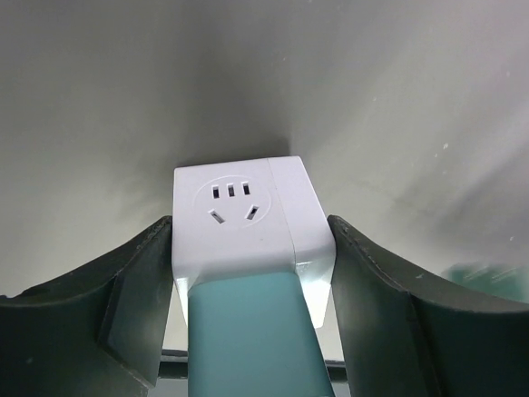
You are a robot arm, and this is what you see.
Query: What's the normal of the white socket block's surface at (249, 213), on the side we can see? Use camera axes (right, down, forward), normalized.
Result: [0.05, -0.70, -0.72]
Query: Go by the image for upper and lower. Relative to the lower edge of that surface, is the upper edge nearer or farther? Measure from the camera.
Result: farther
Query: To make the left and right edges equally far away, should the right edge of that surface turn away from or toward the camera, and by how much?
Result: turn it 2 degrees toward the camera
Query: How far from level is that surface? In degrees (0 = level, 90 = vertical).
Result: 86 degrees
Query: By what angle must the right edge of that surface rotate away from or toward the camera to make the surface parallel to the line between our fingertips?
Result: turn it 2 degrees toward the camera
